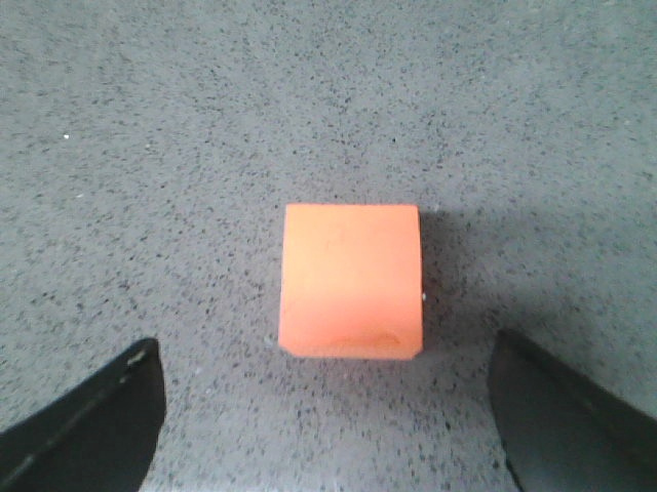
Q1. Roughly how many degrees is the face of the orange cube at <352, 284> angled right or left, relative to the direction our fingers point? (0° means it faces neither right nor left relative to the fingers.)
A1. Left by 2°

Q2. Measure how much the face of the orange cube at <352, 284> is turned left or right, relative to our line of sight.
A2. 0°

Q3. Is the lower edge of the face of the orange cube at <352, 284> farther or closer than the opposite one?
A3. Closer

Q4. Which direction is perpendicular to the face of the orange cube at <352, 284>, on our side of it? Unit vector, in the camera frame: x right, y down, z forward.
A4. [-0.04, -0.30, -0.95]

